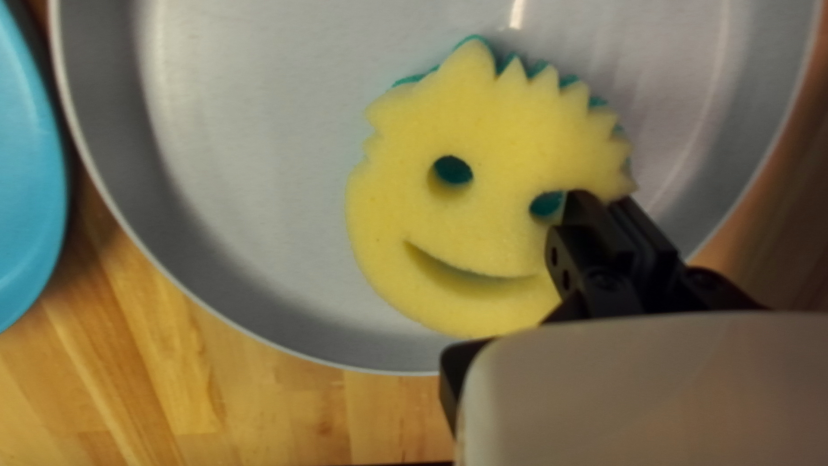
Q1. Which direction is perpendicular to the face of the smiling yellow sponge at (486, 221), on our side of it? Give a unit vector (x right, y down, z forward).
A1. x=-0.16, y=0.37, z=-0.91

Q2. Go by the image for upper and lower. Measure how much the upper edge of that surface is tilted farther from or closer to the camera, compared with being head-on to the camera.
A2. 20 deg closer

